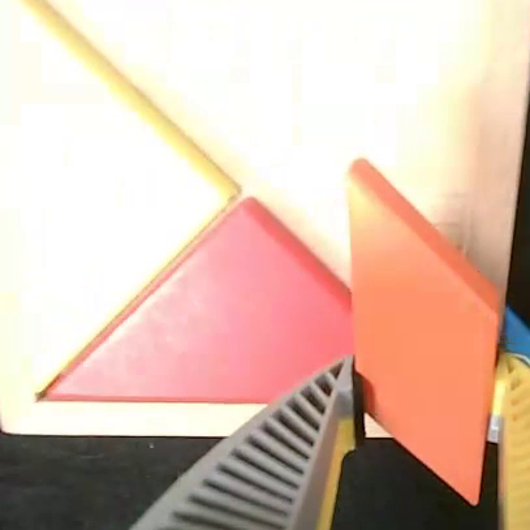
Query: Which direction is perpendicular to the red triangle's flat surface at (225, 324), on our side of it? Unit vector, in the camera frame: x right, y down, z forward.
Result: [-0.23, 0.29, -0.93]
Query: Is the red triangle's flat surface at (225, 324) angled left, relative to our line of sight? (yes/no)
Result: Yes
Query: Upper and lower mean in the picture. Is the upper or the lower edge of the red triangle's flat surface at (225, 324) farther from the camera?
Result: Lower
